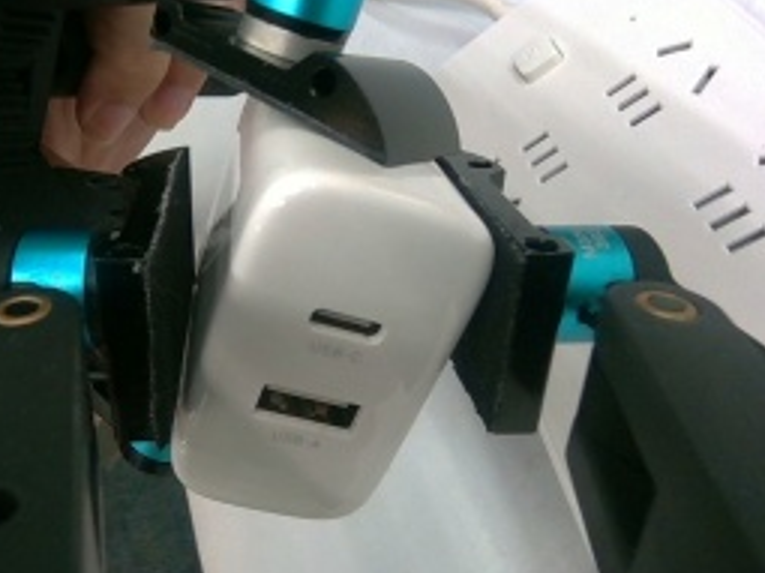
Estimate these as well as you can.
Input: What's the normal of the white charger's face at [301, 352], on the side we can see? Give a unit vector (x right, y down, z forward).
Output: x=0.09, y=0.48, z=-0.87
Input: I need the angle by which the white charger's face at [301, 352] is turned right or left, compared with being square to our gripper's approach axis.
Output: left by 5°
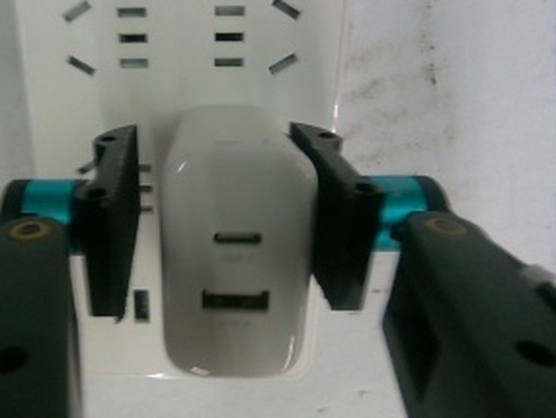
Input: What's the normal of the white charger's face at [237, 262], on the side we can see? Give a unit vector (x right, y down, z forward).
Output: x=0.17, y=0.32, z=-0.93
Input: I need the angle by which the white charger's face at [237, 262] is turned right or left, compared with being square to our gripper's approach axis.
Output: left by 3°
